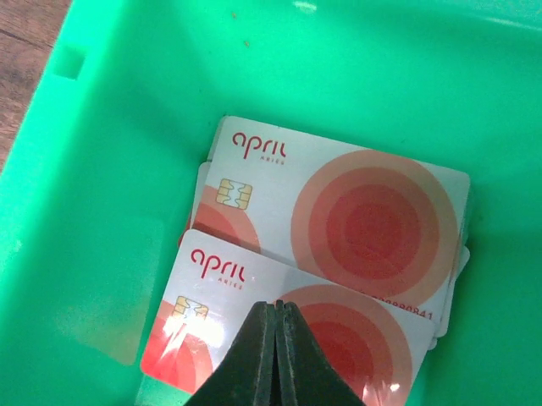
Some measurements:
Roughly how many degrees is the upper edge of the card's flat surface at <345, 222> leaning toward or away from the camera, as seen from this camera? Away from the camera by 5°
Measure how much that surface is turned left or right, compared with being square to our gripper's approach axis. Left by 4°
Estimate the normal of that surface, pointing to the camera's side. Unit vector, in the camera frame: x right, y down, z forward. [-0.07, -0.15, -0.99]
